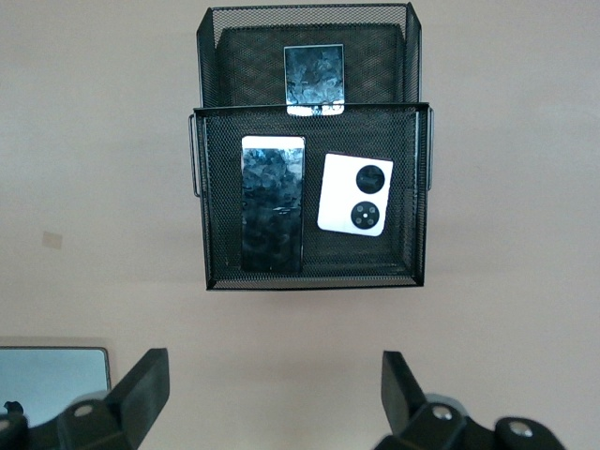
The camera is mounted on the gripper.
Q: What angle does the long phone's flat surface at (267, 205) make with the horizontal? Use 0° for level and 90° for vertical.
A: 2°
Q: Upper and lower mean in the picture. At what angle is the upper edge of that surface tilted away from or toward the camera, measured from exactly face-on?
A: Toward the camera by 7°
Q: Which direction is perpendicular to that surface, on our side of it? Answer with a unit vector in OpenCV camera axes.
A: x=-0.03, y=0.17, z=-0.99
